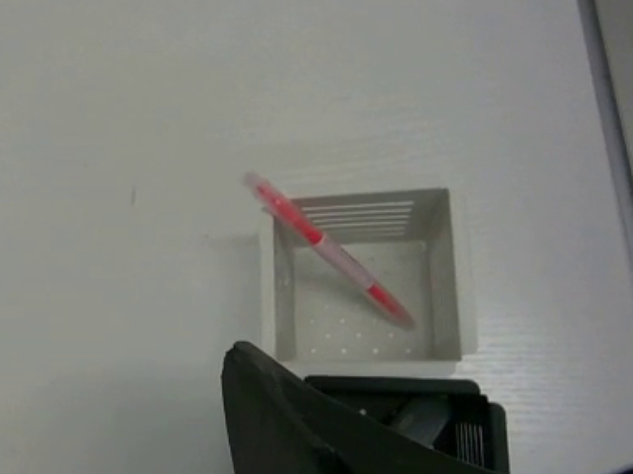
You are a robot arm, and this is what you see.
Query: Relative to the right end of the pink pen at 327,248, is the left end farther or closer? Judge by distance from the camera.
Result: closer
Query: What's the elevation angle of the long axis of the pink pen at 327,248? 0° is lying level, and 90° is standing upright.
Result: 57°
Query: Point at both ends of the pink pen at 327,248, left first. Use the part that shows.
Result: 246,176 and 414,325
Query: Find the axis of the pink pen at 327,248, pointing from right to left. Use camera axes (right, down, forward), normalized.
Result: x=-0.50, y=-0.46, z=-0.73
